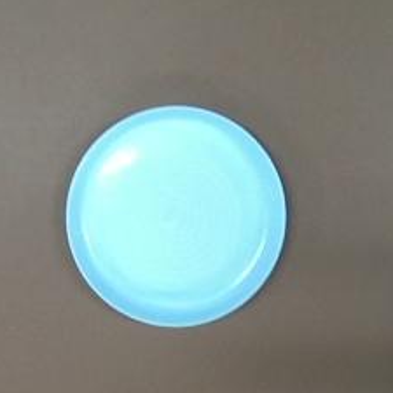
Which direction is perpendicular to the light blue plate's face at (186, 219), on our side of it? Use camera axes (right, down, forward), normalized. x=0.00, y=0.04, z=-1.00
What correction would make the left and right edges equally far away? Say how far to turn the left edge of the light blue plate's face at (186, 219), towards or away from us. turn it 1° towards us
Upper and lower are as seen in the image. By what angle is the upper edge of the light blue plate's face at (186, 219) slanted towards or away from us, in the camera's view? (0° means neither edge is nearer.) 4° towards
